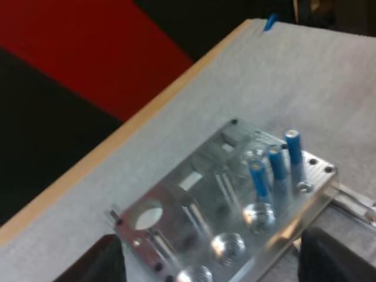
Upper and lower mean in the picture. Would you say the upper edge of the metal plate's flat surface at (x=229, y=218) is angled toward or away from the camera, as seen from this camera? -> away
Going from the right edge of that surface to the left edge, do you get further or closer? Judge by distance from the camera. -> further
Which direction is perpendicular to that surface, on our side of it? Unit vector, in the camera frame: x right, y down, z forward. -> (-0.32, -0.67, -0.66)
